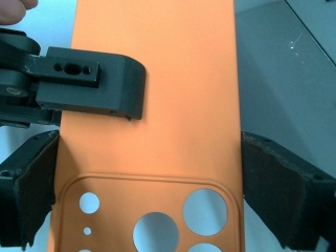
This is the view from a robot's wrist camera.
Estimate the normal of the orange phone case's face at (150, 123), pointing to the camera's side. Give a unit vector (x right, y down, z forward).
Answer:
[0.16, -0.23, -0.96]
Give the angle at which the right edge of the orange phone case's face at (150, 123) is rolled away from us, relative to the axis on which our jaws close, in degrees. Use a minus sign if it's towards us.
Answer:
-2
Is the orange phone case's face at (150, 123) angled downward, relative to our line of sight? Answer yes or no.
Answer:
No.
